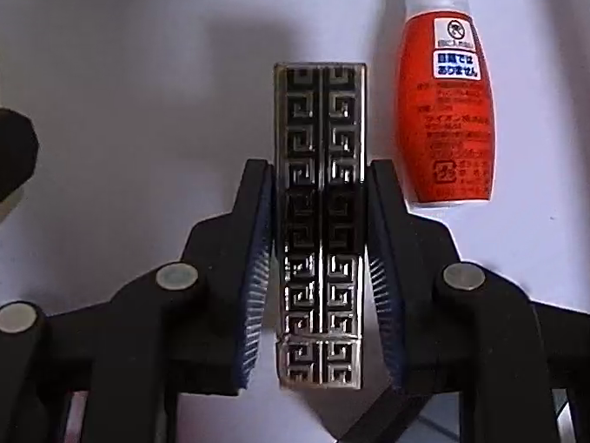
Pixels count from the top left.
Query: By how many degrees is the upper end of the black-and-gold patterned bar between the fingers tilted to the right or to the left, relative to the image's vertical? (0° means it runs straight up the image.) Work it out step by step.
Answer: Ends: upper (x=320, y=62); lower (x=323, y=390)
Result: left by 1 deg
